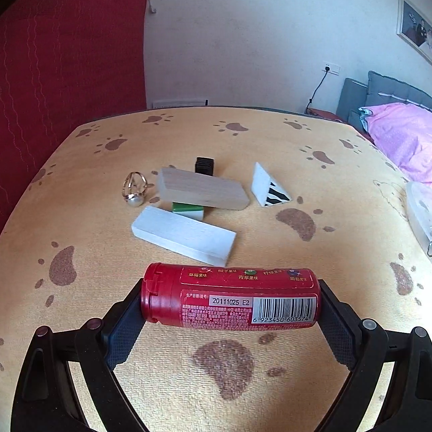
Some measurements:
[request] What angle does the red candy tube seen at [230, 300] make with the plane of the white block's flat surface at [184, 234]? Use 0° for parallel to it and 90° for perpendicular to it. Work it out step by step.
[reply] Ends: left [140, 291]; right [320, 298]
Axis, right to left (right, down, forward): [-1.00, -0.04, 0.06]
Other normal: [0.03, -0.65, -0.76]
Result: 3°
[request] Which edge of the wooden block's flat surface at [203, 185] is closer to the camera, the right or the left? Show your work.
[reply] Normal (right, down, forward): [0.47, -0.61, -0.63]
Result: Left
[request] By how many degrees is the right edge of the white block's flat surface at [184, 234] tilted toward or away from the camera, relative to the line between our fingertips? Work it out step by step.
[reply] Normal (right, down, forward): [0.03, -0.65, -0.76]
Line between the fingertips: [1.00, 0.01, -0.06]
Result: 4° away
